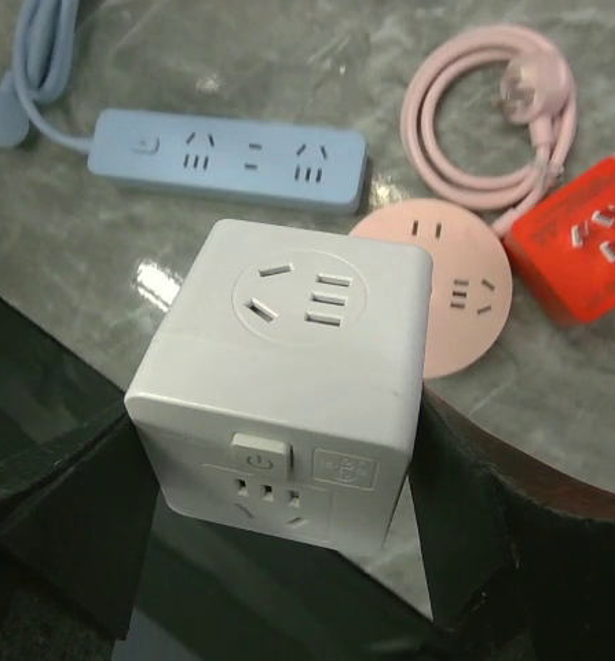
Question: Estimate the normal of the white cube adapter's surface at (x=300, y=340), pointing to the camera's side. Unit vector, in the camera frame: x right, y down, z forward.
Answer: x=0.01, y=-0.62, z=-0.79

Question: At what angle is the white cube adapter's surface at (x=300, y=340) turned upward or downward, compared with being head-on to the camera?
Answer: 37 deg up

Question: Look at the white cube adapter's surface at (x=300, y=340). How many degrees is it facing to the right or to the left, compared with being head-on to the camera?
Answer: 0 deg

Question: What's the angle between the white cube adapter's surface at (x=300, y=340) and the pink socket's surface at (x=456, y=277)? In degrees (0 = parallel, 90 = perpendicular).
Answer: 41 deg

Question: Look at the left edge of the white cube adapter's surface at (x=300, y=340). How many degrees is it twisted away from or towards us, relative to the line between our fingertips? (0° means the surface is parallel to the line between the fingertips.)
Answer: 1 deg towards

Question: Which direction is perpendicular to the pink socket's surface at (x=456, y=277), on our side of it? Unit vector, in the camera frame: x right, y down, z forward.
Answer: x=-0.21, y=0.02, z=-0.98

